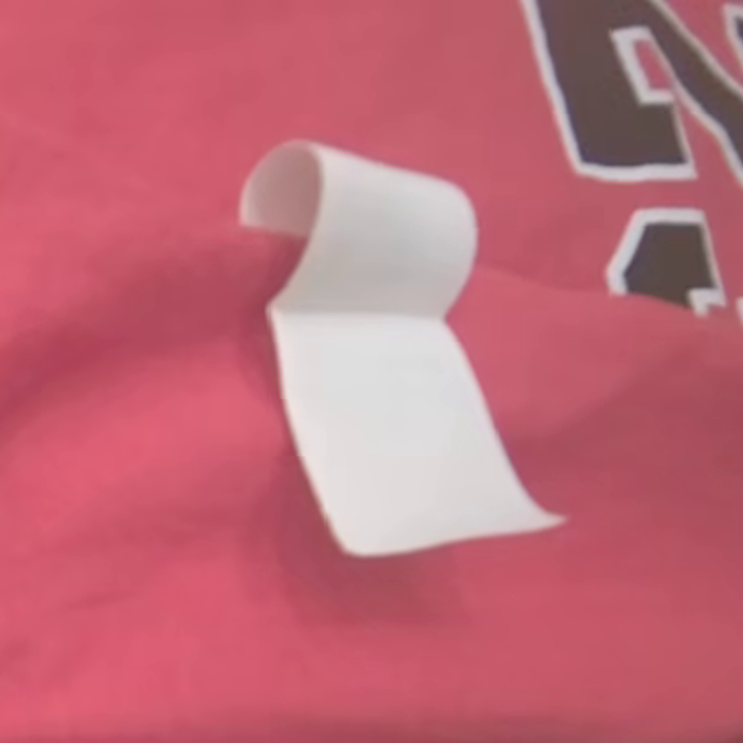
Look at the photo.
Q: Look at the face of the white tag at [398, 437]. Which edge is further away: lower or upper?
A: Upper.
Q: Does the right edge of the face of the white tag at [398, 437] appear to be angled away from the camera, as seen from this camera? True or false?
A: True.
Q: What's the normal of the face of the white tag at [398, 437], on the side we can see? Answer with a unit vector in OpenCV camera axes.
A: x=0.56, y=-0.52, z=-0.64
